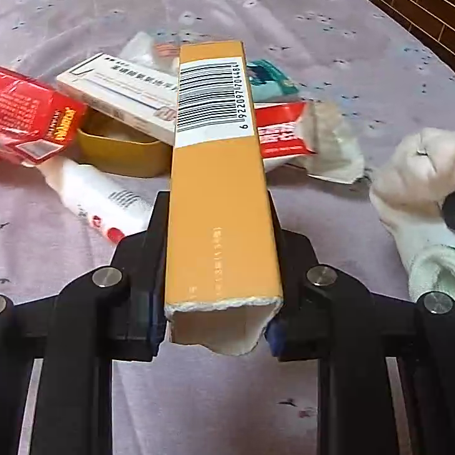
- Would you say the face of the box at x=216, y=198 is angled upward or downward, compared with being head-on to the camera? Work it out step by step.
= Normal (right, down, forward): x=-0.09, y=-0.52, z=-0.85
Result: up
